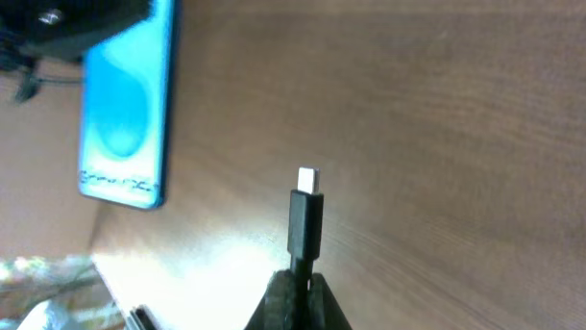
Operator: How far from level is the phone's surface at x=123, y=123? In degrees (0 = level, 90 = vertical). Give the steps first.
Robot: Normal (right, down, forward): (-0.40, 0.02, -0.92)
Up: (-0.66, -0.14, -0.74)
Result: 21°
